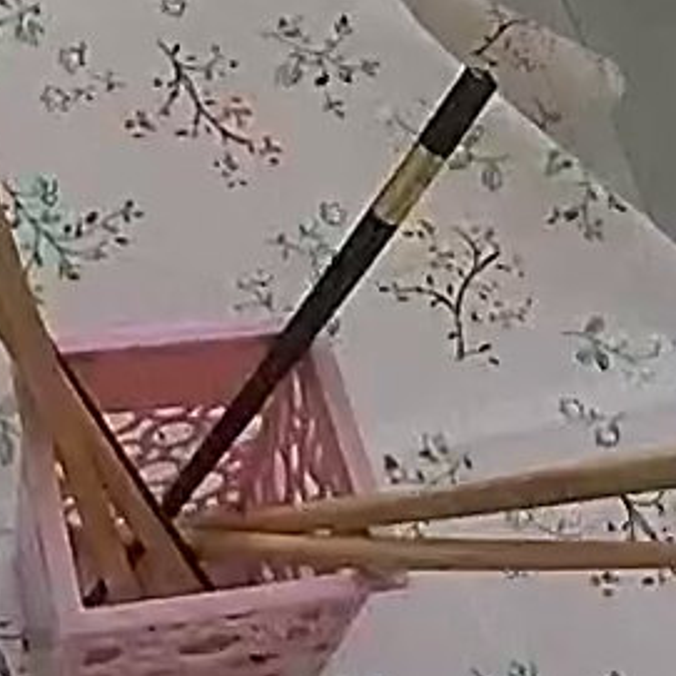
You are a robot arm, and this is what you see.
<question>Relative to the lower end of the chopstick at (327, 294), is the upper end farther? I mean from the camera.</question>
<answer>no</answer>
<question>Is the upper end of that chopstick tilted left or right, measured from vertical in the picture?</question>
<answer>right</answer>
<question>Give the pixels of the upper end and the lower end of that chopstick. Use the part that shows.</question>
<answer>(485, 71) and (164, 512)</answer>
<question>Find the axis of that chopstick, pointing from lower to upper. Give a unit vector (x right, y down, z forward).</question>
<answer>[0.56, -0.77, -0.30]</answer>
